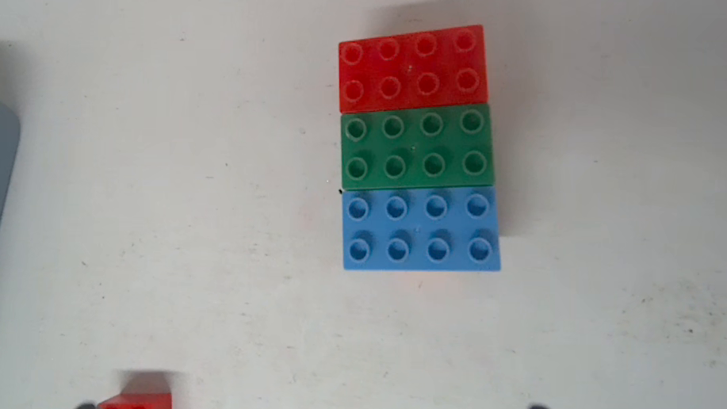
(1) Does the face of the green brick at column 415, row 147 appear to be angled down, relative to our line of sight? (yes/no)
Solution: No.
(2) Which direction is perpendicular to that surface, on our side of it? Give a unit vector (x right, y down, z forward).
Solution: x=-0.18, y=-0.10, z=-0.98
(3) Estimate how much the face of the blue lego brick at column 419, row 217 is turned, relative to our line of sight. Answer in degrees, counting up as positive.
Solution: 1
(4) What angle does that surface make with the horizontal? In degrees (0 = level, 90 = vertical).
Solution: 2°.
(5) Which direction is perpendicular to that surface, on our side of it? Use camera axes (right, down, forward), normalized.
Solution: x=-0.17, y=-0.04, z=-0.98
